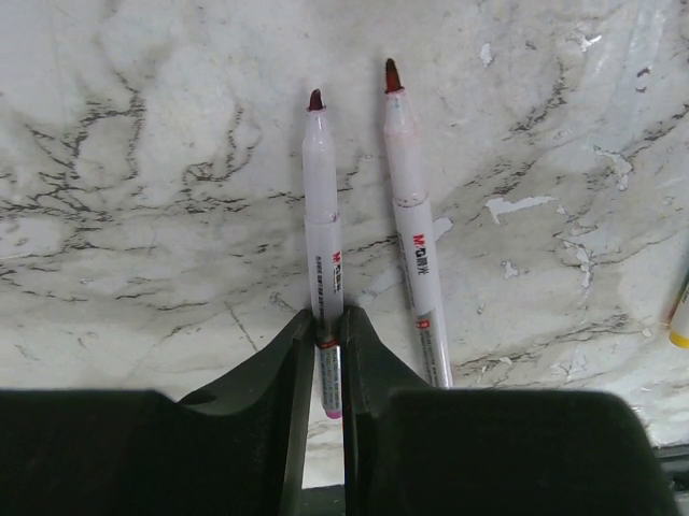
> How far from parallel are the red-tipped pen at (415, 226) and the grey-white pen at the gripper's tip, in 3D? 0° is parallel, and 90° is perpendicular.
13°
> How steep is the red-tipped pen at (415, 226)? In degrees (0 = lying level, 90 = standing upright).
2°
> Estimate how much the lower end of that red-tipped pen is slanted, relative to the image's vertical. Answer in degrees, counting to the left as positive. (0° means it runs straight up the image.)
-9
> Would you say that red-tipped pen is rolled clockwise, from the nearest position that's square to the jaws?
No
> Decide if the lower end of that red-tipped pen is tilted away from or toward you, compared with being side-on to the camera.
Away from me
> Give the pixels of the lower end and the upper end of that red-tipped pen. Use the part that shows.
(441, 388) and (387, 58)
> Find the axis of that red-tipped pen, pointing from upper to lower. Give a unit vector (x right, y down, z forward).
[0.23, 0.77, 0.60]
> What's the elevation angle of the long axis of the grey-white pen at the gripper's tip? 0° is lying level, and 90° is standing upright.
3°
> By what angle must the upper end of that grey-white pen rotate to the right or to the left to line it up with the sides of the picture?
Turn it 3° to the right
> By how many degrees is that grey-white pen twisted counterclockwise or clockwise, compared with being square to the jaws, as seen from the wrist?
1° counterclockwise
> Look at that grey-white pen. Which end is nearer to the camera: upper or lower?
The upper end
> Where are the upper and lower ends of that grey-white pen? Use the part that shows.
(314, 89) and (333, 419)
